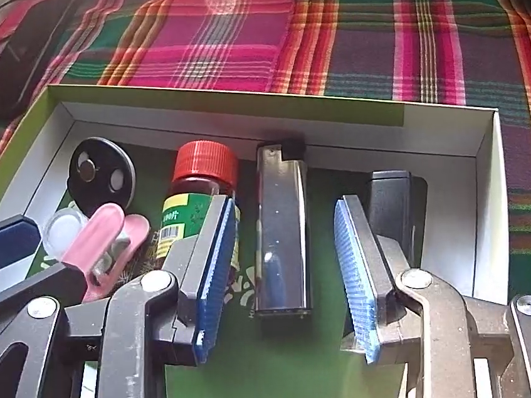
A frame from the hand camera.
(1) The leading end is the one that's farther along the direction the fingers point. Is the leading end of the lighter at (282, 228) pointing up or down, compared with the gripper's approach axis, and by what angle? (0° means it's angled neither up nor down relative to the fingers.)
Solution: up by 37°
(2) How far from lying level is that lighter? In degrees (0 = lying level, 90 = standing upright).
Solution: 1°
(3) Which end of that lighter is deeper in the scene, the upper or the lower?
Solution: the upper end
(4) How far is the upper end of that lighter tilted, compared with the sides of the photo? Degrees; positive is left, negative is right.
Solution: 1
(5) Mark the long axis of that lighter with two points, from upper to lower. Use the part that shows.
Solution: (280, 139) and (284, 318)
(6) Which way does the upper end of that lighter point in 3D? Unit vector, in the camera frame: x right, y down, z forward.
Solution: [0.01, -0.91, 0.42]
